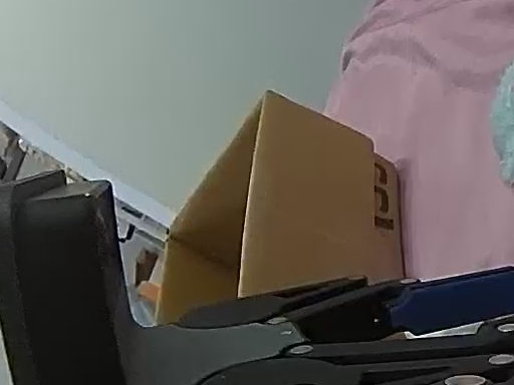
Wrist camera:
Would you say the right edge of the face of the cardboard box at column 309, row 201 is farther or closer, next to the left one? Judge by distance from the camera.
Farther
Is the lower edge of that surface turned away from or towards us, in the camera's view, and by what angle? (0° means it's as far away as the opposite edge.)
Towards by 34°
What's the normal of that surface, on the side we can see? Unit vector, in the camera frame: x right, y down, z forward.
x=0.38, y=-0.50, z=-0.78
